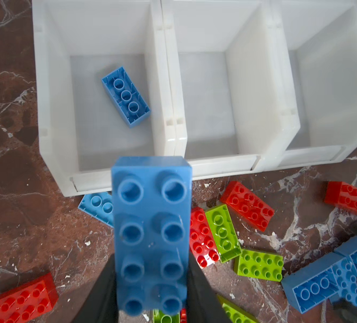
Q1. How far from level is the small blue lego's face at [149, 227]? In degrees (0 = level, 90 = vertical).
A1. 15°.

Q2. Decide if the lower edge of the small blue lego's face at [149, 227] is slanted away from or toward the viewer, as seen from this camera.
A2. Away.

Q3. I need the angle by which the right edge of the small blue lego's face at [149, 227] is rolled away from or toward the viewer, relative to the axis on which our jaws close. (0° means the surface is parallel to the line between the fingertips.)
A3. Away by 3°.

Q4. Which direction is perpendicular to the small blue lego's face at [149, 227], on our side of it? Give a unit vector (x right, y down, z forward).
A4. x=0.21, y=0.19, z=-0.96

